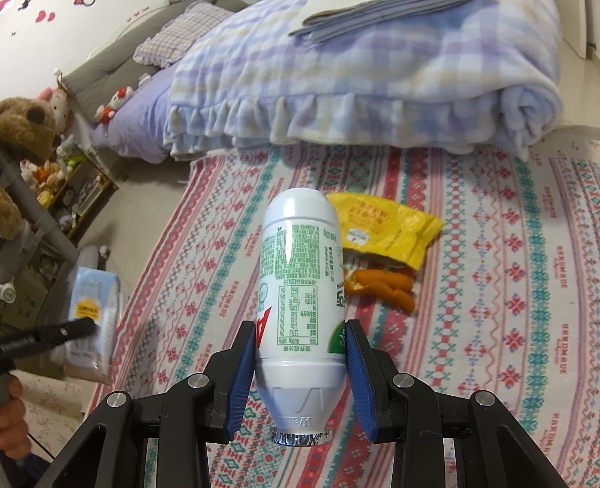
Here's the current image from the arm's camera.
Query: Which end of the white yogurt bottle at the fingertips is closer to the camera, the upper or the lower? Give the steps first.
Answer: Ends: upper 299,187; lower 302,445
Axis, lower to upper (right, down, forward): x=-0.01, y=-0.89, z=0.45
Result: Lower.
